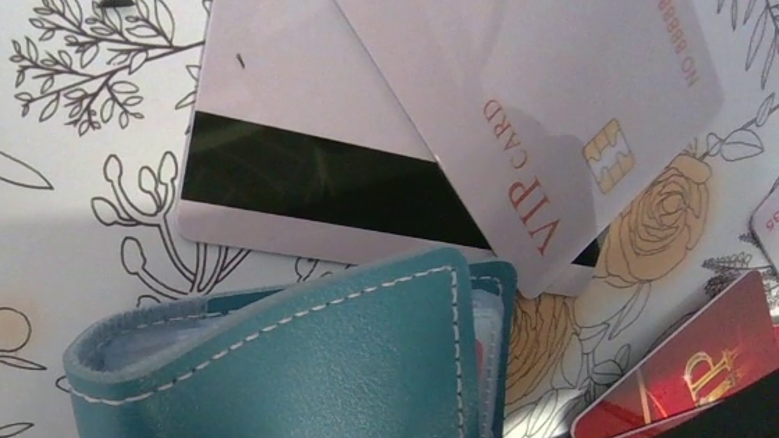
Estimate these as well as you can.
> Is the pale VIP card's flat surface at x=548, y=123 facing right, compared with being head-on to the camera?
yes
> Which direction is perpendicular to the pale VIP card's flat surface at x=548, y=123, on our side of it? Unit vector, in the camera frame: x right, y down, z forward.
(0.57, 0.12, -0.81)
